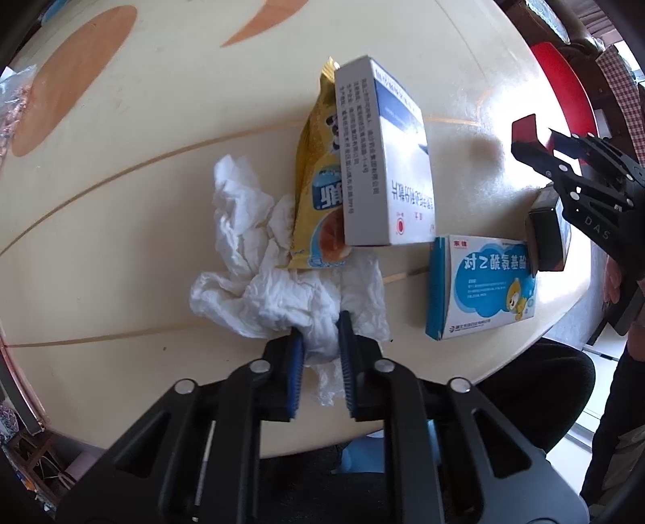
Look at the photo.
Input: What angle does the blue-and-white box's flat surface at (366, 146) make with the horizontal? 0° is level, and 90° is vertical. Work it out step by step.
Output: Normal (right, down, forward): (-0.58, 0.17, -0.79)
Up: (0.18, 0.07, -0.98)
Result: 46°.
